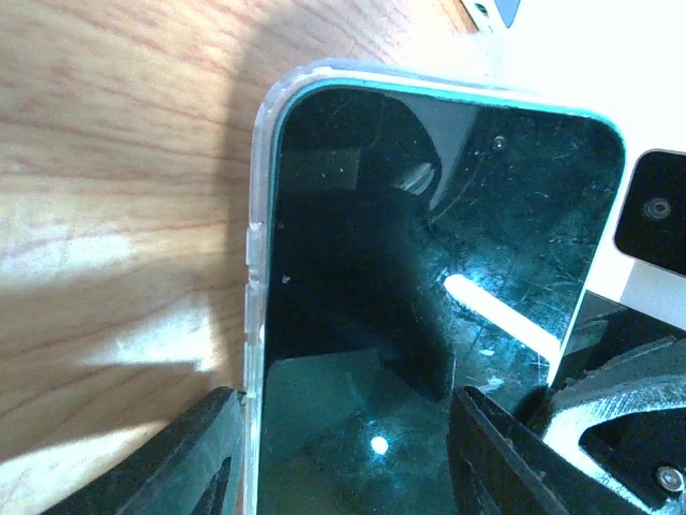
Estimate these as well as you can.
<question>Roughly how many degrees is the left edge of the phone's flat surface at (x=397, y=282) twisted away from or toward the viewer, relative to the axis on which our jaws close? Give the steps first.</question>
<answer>Normal (right, down, forward): [0.31, 0.32, -0.89]
Line between the fingertips: [1.00, -0.01, -0.01]
Result: toward by 19°</answer>
